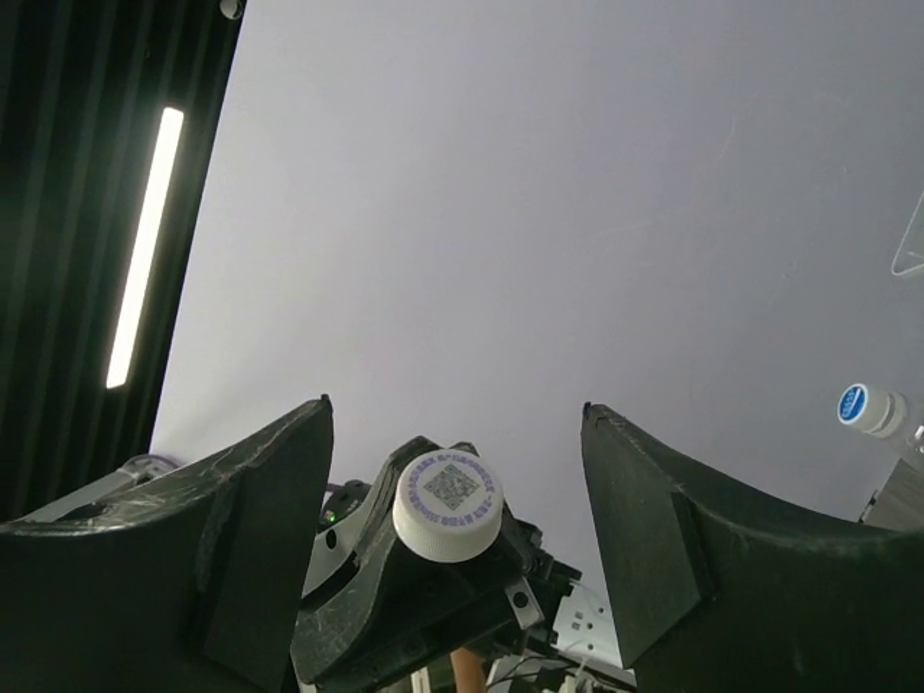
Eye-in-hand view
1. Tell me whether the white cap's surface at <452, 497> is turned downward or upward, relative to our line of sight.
upward
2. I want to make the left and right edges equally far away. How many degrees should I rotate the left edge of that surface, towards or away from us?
turn it 2 degrees away from us
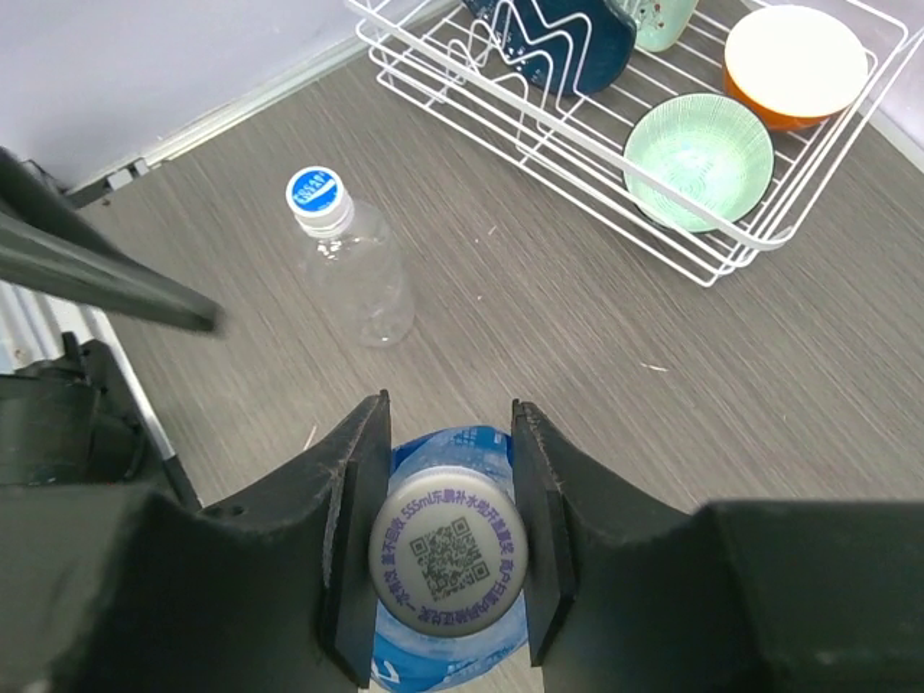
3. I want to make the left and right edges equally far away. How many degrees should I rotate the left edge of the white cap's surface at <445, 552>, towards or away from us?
turn it 3 degrees towards us
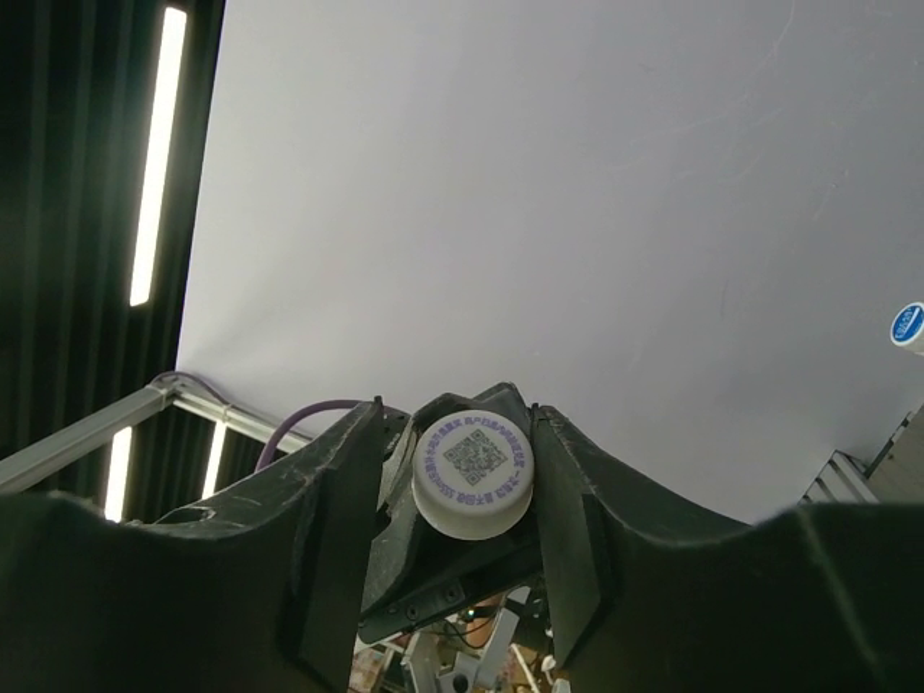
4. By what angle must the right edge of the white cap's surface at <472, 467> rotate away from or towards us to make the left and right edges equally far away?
turn it 3 degrees away from us
